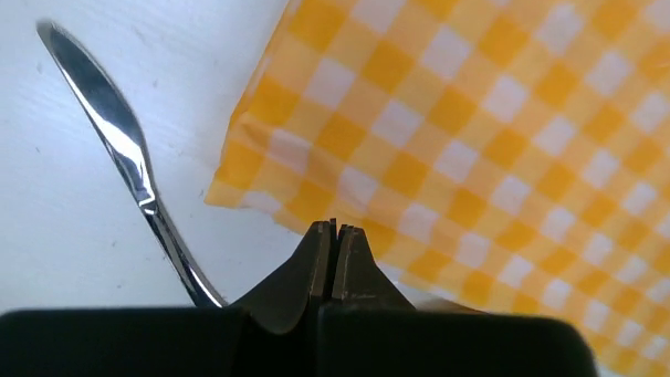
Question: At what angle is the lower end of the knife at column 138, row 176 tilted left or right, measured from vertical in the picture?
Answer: Right by 27 degrees.

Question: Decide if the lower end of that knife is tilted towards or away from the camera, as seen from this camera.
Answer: Away from the camera.

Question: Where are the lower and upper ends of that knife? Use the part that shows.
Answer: column 209, row 315 and column 57, row 16

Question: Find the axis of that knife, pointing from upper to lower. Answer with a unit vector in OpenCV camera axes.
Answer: x=0.22, y=0.85, z=0.48

